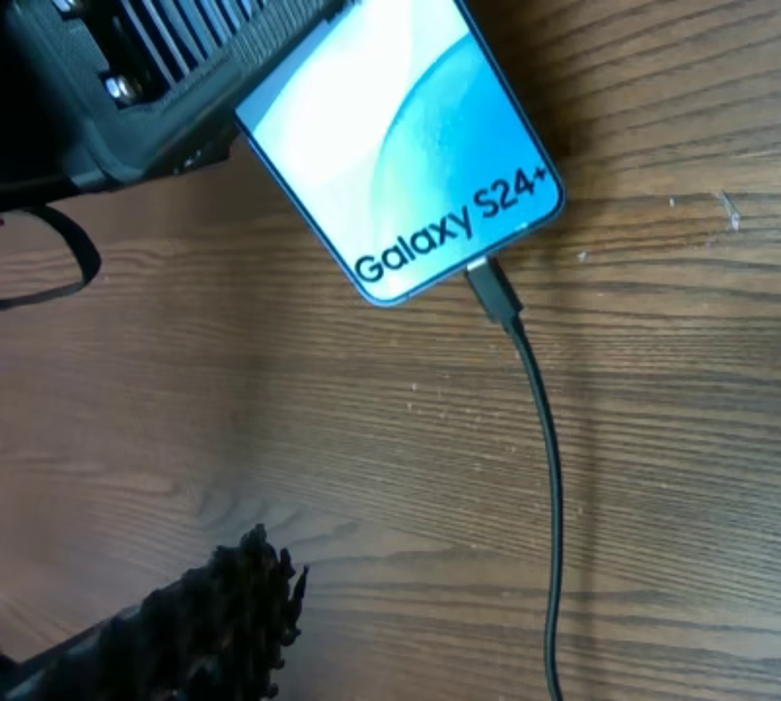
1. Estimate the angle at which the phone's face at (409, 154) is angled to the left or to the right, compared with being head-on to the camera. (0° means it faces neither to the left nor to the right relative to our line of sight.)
To the left by 11 degrees
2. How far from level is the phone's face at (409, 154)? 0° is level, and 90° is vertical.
35 degrees
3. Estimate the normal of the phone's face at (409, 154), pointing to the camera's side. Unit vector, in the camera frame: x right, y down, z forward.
x=-0.21, y=0.42, z=-0.88
